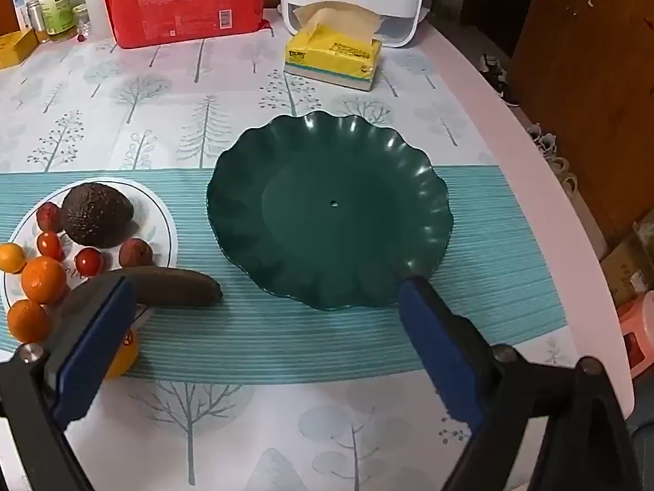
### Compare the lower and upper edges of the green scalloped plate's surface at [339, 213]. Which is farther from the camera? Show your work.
Normal (right, down, forward): x=0.11, y=-0.50, z=-0.86
Result: Upper.

